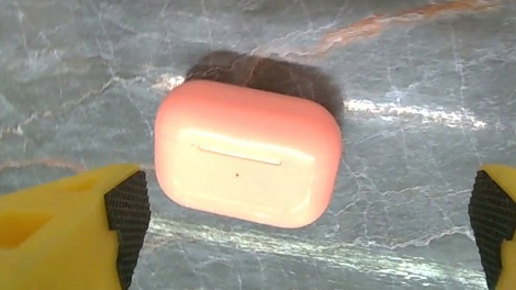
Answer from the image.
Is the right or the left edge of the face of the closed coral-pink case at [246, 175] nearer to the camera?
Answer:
The right edge
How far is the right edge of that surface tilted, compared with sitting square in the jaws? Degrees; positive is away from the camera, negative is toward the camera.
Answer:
-7
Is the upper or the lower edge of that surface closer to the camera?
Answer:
The upper edge
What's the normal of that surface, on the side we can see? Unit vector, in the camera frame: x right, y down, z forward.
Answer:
(-0.22, 0.55, -0.80)
